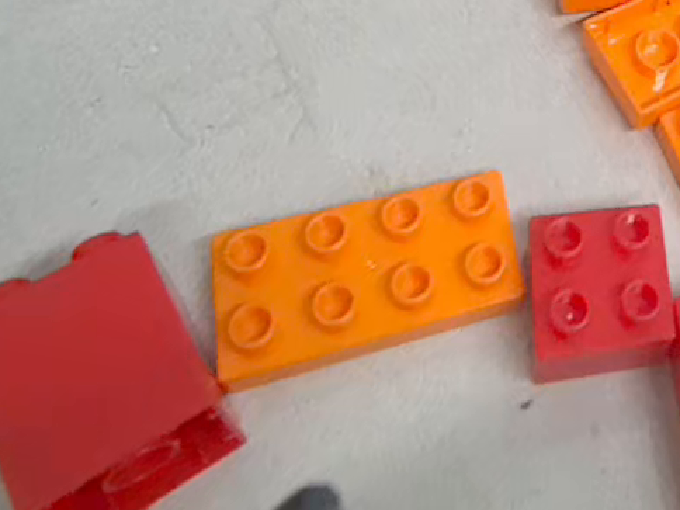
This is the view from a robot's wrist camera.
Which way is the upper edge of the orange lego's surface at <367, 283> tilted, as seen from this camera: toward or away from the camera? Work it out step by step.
Normal (right, down, forward): x=-0.12, y=-0.39, z=-0.91
Result: away from the camera
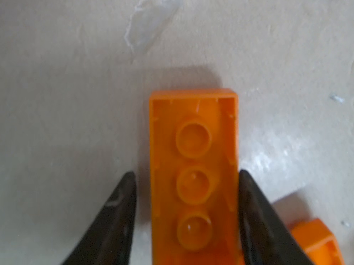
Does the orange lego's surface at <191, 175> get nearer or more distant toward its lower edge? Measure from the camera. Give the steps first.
Normal (right, down, forward): x=0.00, y=0.33, z=-0.94
Result: more distant
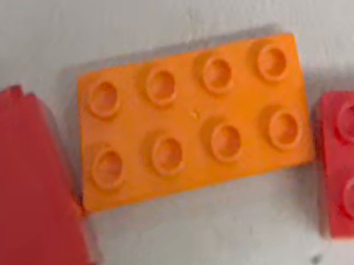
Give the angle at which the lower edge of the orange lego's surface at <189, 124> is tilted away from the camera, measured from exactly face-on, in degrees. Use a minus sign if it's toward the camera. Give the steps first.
Normal (right, down, forward): x=-0.04, y=-0.13, z=-0.99
Result: -8
